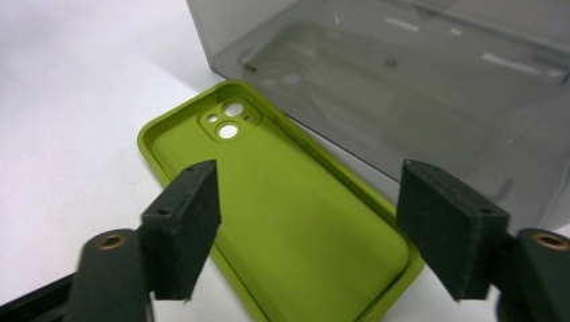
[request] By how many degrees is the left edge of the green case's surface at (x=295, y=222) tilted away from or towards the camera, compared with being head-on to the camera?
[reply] Away from the camera by 2 deg.
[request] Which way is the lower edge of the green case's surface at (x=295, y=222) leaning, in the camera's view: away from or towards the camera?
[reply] Towards the camera.
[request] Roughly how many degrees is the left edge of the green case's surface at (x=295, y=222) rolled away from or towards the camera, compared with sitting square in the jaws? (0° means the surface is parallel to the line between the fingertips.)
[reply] Away from the camera by 4 deg.
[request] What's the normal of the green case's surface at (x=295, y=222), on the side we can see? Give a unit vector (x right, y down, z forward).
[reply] (-0.07, -0.55, -0.83)
